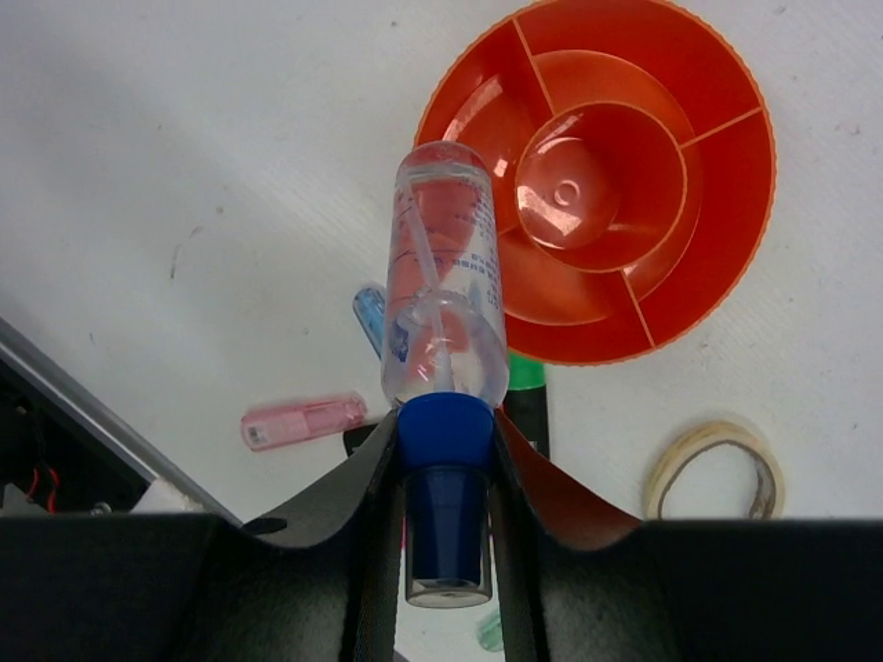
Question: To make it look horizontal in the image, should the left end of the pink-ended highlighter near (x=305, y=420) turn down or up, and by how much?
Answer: turn it up by 12 deg

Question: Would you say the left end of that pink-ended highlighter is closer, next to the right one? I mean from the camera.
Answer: no

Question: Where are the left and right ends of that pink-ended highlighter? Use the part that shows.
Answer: (x=241, y=433) and (x=366, y=407)

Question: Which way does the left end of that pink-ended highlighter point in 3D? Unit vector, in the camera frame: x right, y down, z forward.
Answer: [-0.97, 0.21, 0.11]

